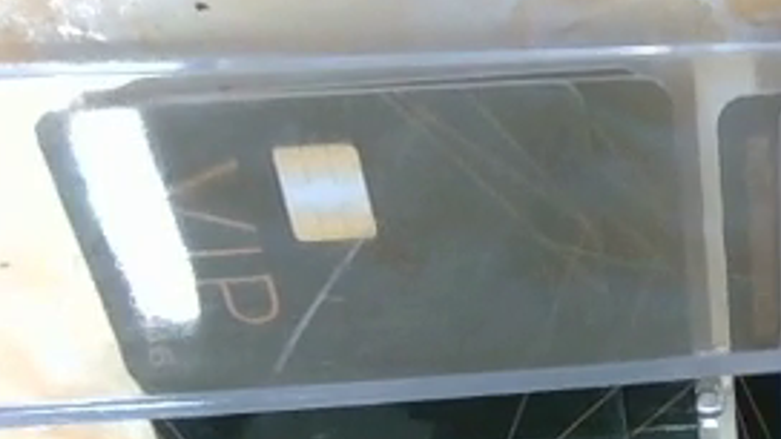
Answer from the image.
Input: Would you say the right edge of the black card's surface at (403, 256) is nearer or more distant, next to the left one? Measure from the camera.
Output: nearer
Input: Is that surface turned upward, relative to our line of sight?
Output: no
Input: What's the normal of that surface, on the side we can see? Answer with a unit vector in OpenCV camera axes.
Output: [-0.28, 0.21, -0.94]
